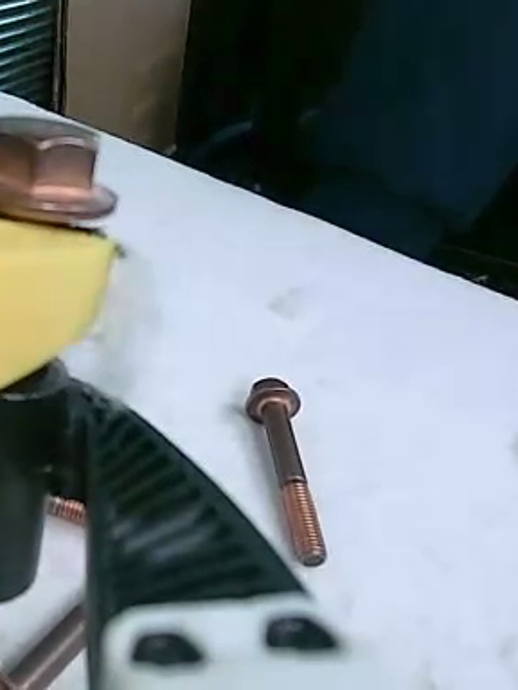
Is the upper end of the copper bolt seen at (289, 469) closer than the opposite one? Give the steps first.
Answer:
Ends: upper (266, 379); lower (313, 565)
Axis, lower to upper (right, down, forward): x=-0.15, y=-0.67, z=0.73
Result: no
